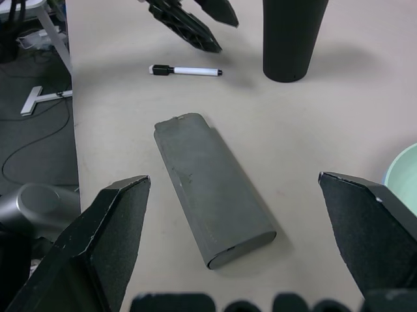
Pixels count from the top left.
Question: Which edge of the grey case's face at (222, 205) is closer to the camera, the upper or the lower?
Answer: The lower edge.

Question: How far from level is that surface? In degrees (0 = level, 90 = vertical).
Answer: 5°.

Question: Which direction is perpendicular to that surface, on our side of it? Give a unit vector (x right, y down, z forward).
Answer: x=-0.09, y=-0.67, z=-0.74

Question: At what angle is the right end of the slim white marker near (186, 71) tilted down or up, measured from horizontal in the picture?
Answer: Down by 3°.

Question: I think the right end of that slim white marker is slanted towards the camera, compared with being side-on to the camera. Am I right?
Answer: Yes.

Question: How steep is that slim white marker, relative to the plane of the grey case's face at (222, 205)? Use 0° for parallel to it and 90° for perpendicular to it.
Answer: 0°.

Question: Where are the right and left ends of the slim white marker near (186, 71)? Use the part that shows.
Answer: (222, 72) and (149, 69)

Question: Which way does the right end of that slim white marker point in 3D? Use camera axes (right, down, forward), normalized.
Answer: x=0.97, y=0.12, z=-0.22

